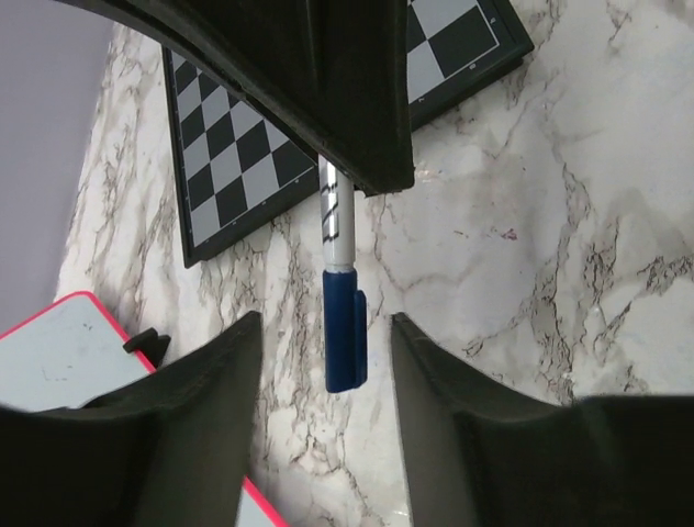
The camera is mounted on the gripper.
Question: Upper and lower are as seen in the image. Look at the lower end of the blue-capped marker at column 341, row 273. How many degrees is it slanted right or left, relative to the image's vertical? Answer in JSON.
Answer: {"direction": "right", "degrees": 5}

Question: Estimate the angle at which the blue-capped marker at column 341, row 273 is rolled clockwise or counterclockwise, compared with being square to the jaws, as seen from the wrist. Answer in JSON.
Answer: {"direction": "counterclockwise", "degrees": 7}

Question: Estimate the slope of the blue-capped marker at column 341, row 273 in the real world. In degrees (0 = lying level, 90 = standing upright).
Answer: 18°.

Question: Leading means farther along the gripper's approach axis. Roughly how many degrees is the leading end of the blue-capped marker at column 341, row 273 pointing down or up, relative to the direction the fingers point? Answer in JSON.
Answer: {"direction": "up", "degrees": 46}

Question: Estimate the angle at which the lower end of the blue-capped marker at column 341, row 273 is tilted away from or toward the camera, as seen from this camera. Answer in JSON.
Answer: {"direction": "away", "degrees": 7}

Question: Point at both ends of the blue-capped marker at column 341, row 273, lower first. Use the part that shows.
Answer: column 352, row 391 and column 331, row 155

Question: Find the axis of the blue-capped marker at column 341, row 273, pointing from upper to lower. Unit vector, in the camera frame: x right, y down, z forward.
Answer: (0.09, 0.99, 0.09)

